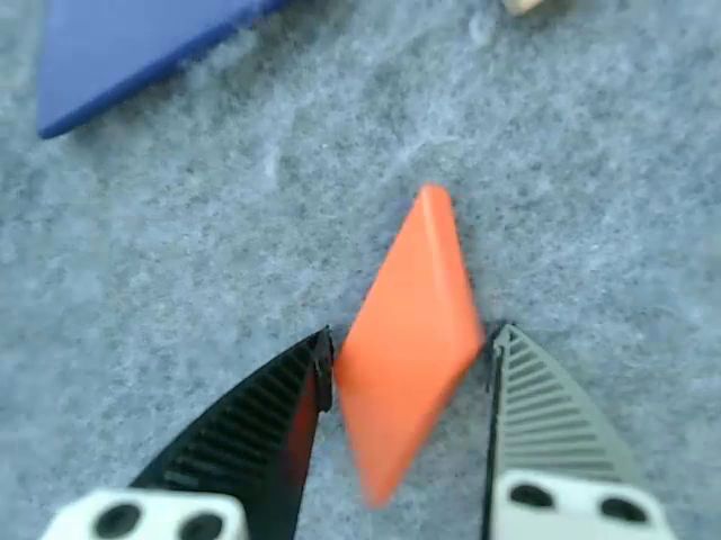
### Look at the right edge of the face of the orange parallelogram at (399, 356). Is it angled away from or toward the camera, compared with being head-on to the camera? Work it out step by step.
Normal (right, down, forward): (-0.61, 0.11, -0.78)
Result: toward

